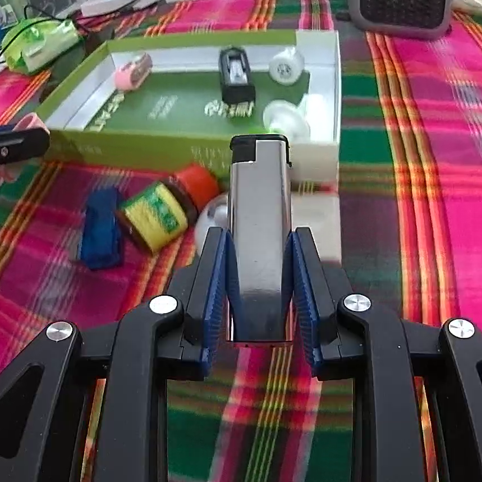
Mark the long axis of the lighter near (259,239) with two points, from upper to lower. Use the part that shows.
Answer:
(258,134) and (260,344)
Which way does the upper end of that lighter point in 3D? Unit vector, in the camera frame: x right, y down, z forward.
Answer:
x=0.01, y=-0.98, z=0.19
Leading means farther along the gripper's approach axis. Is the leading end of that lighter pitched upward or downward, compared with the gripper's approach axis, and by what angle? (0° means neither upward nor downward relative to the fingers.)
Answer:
upward by 49°
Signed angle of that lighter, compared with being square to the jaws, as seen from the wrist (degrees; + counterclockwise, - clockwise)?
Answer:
0
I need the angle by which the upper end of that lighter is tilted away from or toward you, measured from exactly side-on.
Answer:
away from me by 13°
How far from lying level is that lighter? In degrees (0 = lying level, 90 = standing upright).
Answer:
20°
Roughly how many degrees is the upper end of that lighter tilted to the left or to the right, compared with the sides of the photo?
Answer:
0°
